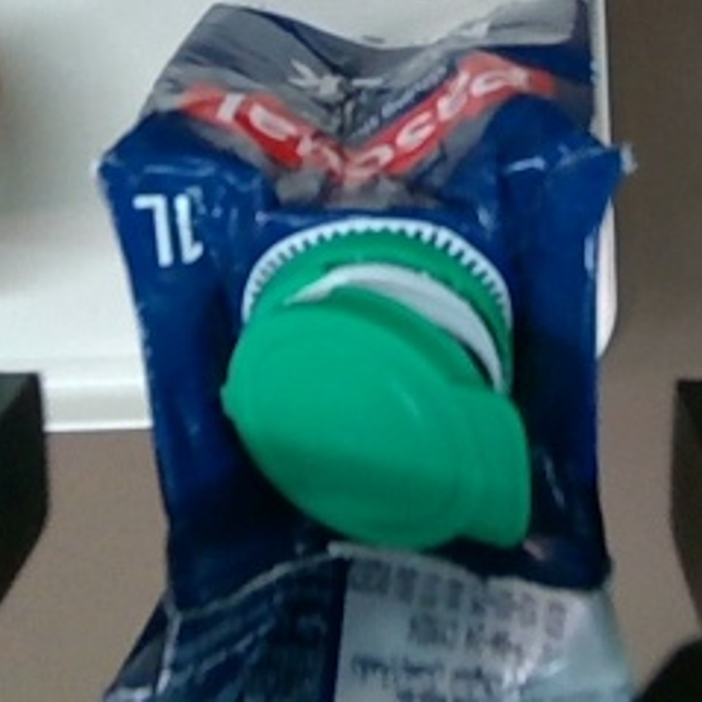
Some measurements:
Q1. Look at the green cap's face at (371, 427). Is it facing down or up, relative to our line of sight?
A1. Down.

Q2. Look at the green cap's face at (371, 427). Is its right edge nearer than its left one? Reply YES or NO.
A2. YES

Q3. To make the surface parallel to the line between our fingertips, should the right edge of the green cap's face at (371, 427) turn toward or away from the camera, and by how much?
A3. Turn it away from the camera by 12 degrees.

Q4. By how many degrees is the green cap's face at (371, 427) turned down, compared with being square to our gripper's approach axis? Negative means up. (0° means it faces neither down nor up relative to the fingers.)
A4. 9

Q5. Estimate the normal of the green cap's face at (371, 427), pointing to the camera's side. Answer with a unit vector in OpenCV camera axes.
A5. (-0.27, 0.52, -0.81)

